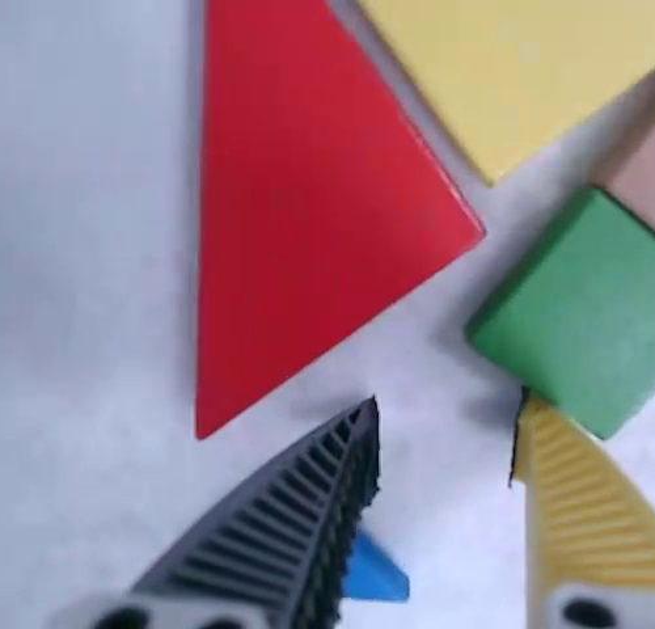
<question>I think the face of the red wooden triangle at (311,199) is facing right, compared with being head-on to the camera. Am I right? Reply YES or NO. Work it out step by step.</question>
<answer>Normal (right, down, forward): (-0.16, 0.32, -0.93)
Result: NO</answer>
